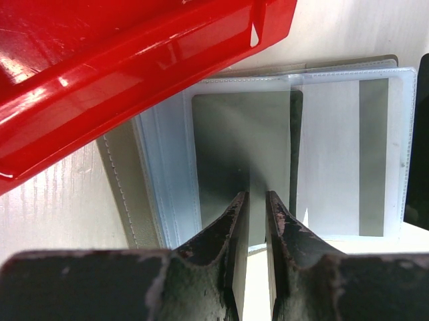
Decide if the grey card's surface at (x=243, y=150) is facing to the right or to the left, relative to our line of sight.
right
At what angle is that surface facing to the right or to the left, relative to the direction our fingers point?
23 deg right
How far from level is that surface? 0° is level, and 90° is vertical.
5 deg
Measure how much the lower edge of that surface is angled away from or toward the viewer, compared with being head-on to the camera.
15 deg away
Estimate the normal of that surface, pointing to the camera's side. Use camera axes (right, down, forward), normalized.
x=0.20, y=0.29, z=-0.94
